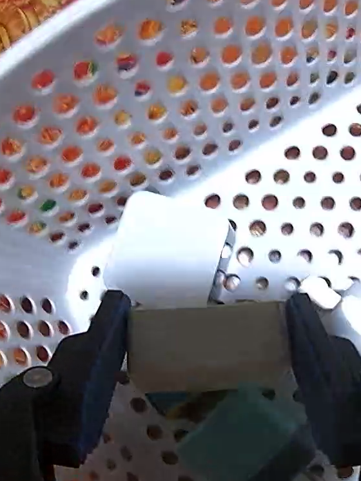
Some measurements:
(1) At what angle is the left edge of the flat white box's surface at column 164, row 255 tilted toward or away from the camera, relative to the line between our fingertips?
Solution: 10 degrees away from the camera.
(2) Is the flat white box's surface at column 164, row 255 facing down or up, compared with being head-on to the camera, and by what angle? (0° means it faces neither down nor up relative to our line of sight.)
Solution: 6 degrees up.
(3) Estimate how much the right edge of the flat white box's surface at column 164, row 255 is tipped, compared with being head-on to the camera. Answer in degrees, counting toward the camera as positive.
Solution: 15
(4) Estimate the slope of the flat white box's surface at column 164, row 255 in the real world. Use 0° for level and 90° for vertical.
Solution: 4 degrees.
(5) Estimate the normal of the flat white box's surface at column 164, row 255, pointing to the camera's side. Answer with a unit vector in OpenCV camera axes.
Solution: x=-0.22, y=-0.14, z=-0.97
